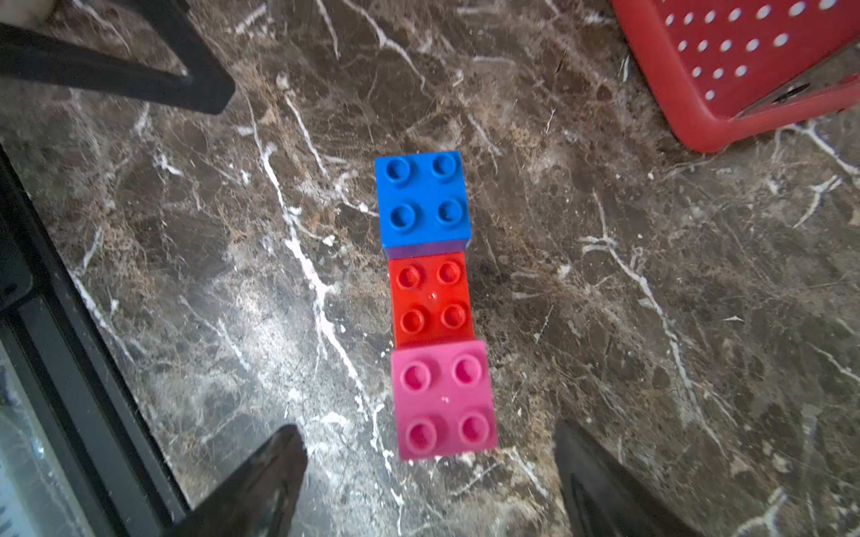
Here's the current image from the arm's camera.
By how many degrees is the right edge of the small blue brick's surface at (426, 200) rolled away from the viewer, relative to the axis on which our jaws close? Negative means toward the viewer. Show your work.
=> Normal (right, down, forward): x=0.05, y=-0.13, z=-0.99
Line between the fingertips: x=1.00, y=0.01, z=0.00
Result: 3
